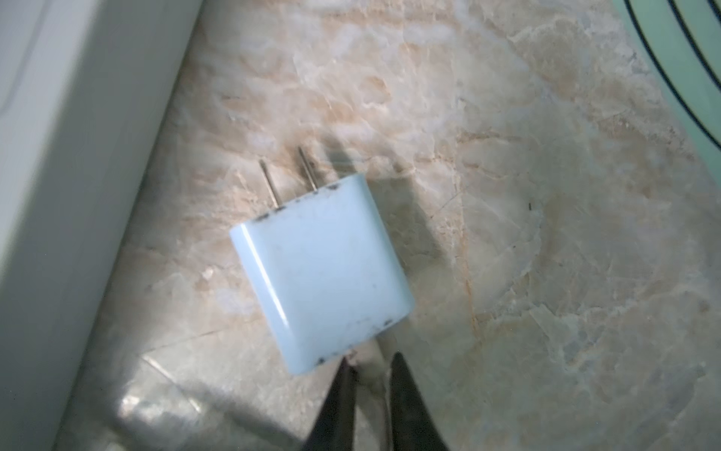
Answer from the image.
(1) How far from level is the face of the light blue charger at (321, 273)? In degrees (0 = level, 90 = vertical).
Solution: 2°.
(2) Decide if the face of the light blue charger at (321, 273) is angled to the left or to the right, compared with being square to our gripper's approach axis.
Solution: To the right.
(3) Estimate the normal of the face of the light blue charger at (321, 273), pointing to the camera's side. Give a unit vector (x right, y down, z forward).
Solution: (0.20, -0.01, -0.98)
